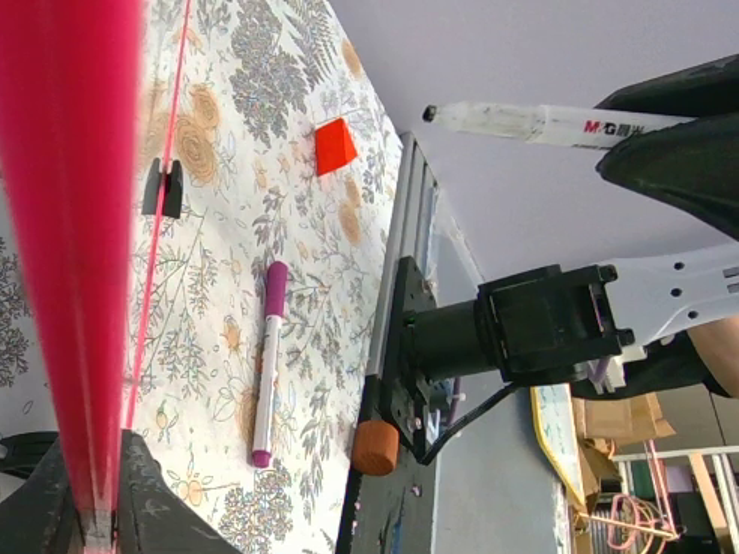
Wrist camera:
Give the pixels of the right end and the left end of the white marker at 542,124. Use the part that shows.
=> 687,133 and 422,114
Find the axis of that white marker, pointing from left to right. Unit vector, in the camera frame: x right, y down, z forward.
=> (0.95, 0.12, 0.28)
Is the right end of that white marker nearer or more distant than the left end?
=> more distant
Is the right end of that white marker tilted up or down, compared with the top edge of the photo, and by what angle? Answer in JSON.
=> {"direction": "down", "degrees": 4}
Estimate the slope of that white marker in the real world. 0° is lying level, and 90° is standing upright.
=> 47°
